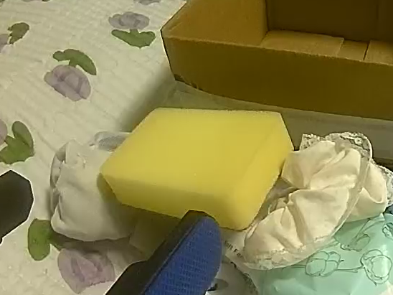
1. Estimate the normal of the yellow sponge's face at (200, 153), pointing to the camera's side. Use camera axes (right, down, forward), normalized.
x=-0.39, y=-0.69, z=-0.61
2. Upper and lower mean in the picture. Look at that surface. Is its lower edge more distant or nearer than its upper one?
Nearer.
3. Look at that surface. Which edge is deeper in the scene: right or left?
Left.
